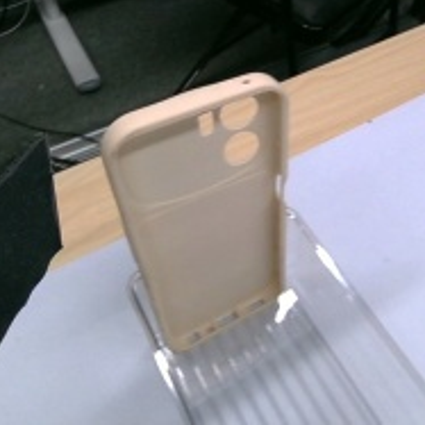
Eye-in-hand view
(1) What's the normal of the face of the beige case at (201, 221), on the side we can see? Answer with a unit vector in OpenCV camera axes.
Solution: (0.43, 0.64, -0.64)
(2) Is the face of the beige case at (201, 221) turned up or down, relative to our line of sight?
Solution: down
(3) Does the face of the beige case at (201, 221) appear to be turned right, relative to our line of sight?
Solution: yes
